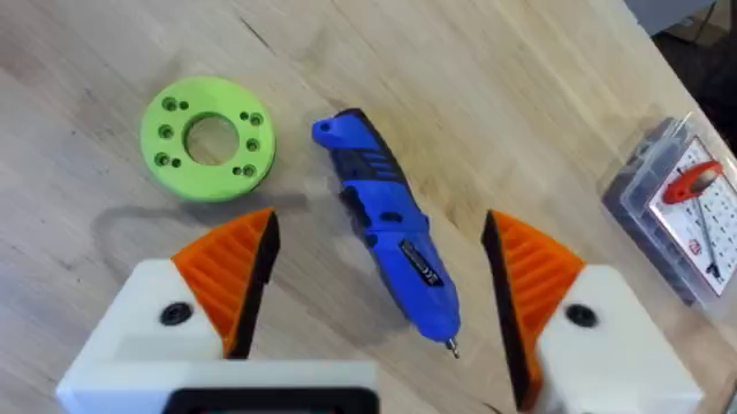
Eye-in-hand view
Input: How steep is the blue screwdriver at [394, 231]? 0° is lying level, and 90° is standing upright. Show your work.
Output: Ends: upper [338, 111]; lower [454, 358]
Axis, lower to upper (right, down, forward): [-0.42, -0.91, -0.01]
Up: [0.32, 0.01, -0.95]
Result: 8°
